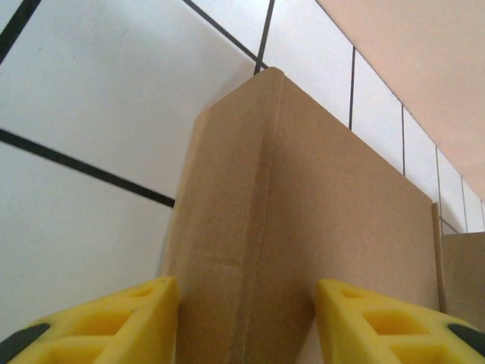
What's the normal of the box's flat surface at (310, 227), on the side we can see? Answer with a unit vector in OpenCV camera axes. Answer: x=0.66, y=-0.18, z=-0.73
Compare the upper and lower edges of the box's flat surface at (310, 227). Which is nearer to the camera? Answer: Lower.
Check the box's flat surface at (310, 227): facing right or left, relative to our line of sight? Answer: Right.
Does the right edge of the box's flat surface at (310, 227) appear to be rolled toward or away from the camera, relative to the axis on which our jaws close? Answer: Away.
